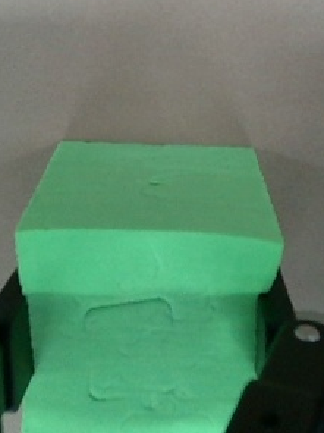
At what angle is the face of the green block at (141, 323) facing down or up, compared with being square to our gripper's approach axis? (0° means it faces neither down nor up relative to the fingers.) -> down by 5 deg
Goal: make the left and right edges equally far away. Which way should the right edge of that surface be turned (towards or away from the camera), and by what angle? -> turn it away from the camera by 2 deg
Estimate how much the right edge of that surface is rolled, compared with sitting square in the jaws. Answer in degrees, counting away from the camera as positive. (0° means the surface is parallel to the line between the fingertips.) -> 2
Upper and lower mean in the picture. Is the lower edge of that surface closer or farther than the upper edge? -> farther
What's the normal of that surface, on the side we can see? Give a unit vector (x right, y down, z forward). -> (0.00, 0.39, -0.92)
